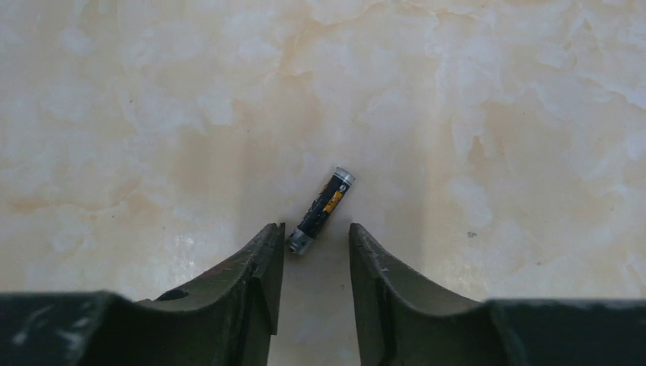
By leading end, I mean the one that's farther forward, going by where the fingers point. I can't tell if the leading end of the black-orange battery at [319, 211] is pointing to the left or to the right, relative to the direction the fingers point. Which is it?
right
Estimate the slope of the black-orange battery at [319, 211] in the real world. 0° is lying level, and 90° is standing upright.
2 deg
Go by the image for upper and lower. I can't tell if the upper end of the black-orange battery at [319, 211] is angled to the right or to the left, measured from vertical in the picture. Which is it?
right
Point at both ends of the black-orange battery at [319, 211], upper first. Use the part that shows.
[347, 171] and [291, 252]
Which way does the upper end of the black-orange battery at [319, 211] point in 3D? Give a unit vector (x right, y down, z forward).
(0.57, -0.82, 0.05)
